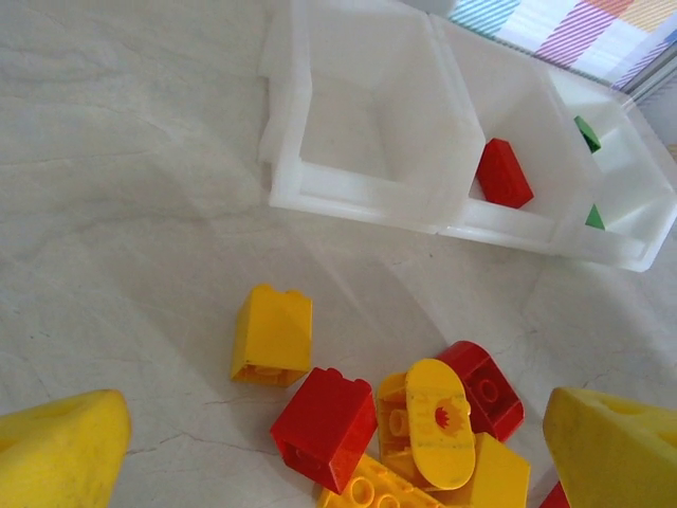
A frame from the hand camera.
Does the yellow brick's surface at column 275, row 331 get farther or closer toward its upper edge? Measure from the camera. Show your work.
Normal (right, down, forward): x=0.41, y=-0.49, z=-0.77
Result: farther
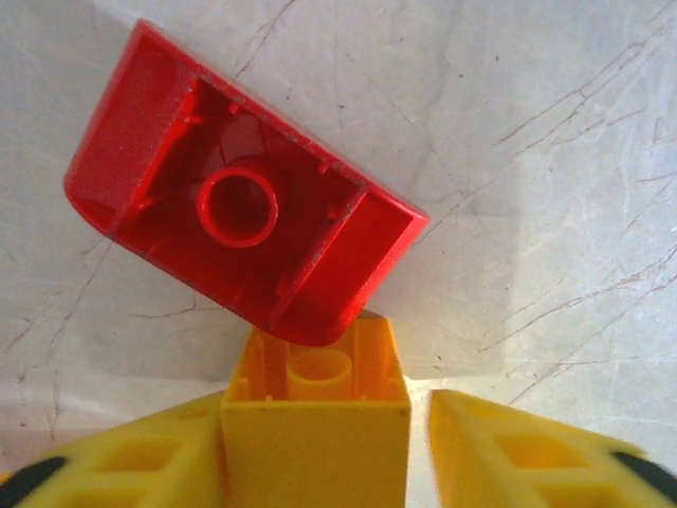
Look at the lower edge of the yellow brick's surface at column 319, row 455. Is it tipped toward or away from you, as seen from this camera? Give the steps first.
Normal (right, down, forward): x=-0.06, y=0.23, z=-0.97
Result: away
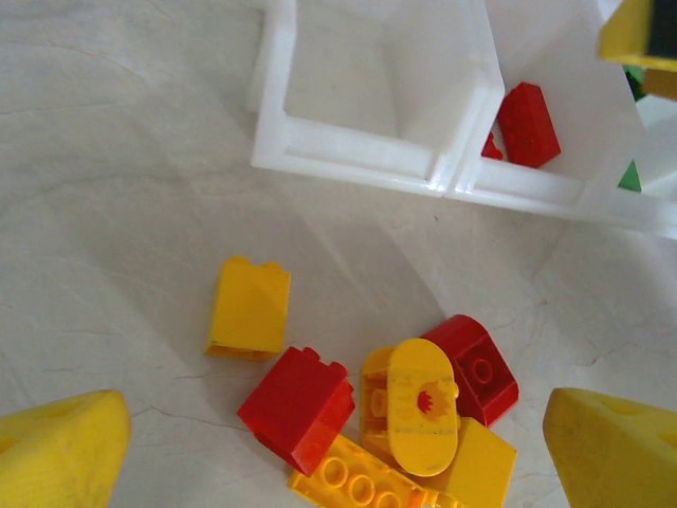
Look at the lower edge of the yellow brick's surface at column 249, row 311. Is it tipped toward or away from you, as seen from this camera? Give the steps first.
Normal (right, down, forward): x=0.37, y=-0.35, z=-0.86
Result: toward
